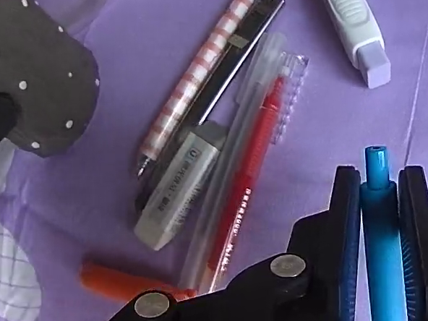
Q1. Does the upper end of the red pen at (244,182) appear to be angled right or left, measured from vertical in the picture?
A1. right

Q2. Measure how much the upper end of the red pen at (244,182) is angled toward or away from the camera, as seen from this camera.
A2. away by 5 degrees

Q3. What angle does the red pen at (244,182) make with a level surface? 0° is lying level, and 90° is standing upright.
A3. 0 degrees

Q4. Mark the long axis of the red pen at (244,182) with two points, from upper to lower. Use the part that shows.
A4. (283,75) and (208,289)

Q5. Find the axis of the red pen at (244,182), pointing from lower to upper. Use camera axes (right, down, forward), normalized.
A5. [0.37, -0.92, 0.11]

